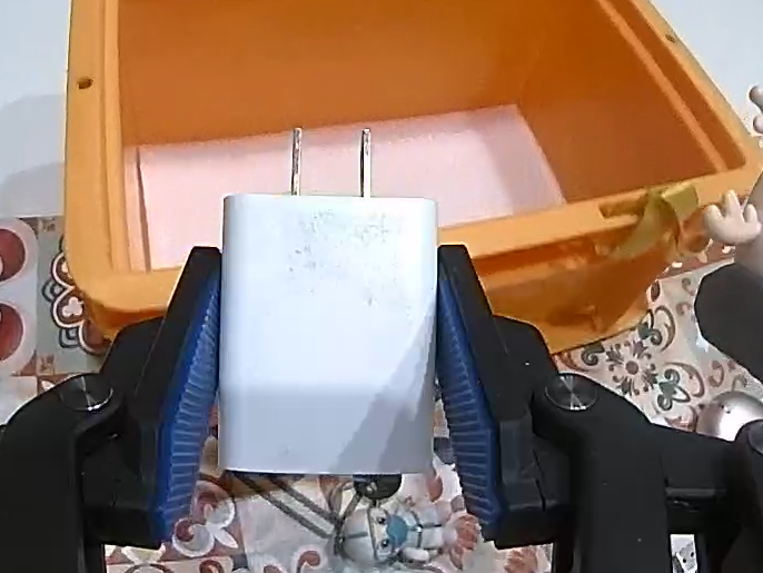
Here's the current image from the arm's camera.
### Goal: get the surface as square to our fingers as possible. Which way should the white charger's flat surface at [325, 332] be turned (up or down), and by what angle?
turn it 37° down

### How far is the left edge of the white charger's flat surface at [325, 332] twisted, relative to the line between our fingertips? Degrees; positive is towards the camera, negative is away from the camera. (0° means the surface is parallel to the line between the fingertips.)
2

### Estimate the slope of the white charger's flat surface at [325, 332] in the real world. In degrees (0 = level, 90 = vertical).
23°

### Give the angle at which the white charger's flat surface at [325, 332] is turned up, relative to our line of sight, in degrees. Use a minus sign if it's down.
2

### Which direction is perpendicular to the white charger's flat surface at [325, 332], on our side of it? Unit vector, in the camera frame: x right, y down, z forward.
x=0.13, y=-0.10, z=-0.99

